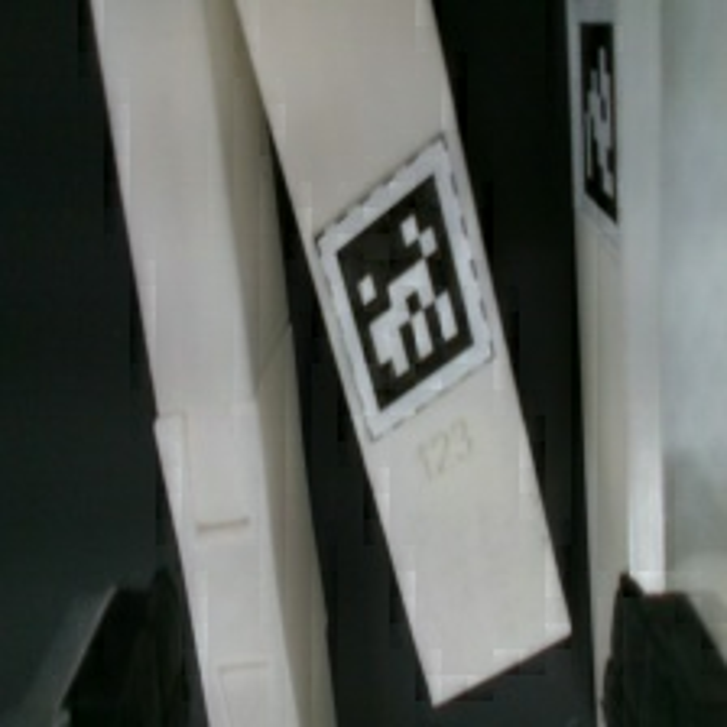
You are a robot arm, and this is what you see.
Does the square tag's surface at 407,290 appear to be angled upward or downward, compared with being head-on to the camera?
down
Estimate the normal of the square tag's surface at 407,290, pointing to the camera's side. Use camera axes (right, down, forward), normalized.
x=-0.10, y=0.33, z=-0.94
